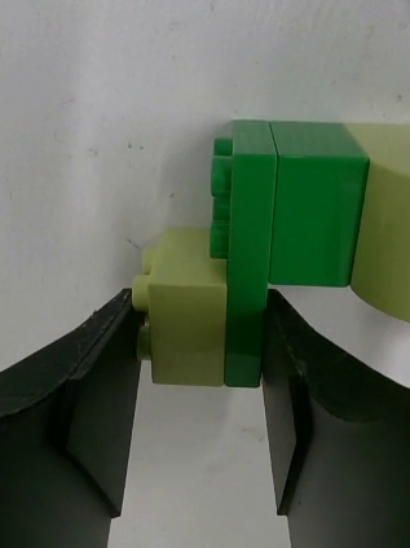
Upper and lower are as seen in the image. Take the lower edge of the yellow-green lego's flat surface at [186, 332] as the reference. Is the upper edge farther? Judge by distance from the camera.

No.

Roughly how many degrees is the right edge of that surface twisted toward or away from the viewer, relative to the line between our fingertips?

1° toward.

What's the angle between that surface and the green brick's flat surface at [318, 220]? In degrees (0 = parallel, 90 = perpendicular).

3°.

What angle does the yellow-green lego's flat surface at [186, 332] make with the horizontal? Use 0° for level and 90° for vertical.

1°.

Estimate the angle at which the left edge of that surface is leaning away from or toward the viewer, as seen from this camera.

5° away.

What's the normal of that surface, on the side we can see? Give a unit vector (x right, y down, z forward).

(-0.04, 0.49, -0.87)

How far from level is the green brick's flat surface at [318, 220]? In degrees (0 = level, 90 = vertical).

3°.

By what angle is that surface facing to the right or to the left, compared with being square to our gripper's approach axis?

4° left.

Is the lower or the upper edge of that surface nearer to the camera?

Upper.

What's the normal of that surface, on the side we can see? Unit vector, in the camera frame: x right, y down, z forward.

(-0.09, 0.50, -0.86)

